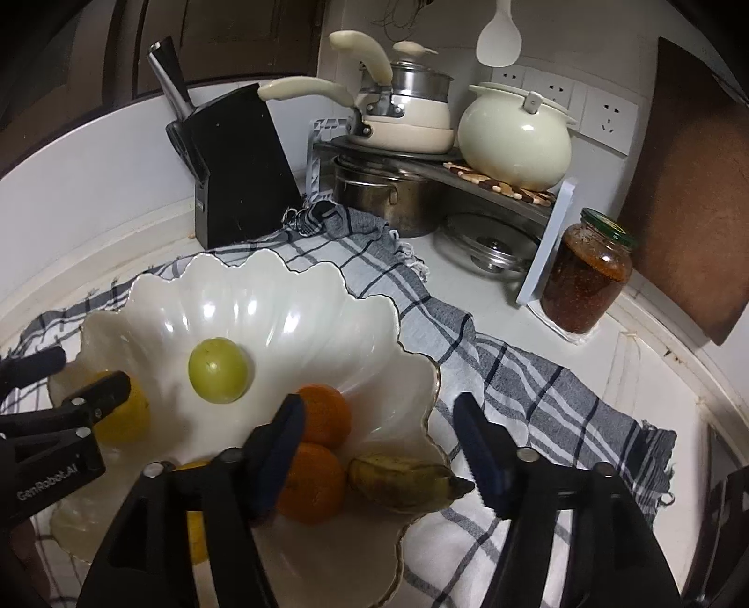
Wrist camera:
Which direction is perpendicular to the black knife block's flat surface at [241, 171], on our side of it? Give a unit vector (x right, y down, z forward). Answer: x=0.67, y=0.52, z=-0.53
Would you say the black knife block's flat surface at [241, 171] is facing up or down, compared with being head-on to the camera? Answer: down
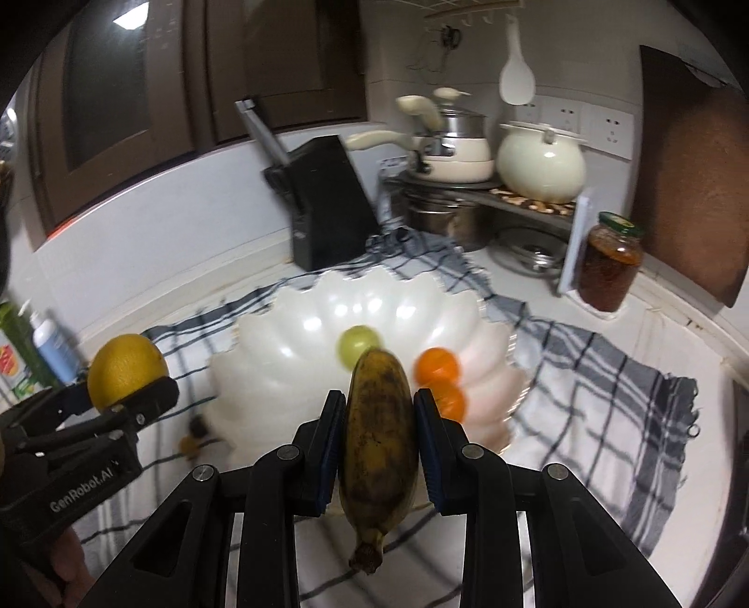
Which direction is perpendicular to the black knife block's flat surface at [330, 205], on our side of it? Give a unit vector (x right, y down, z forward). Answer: x=0.59, y=0.42, z=-0.69
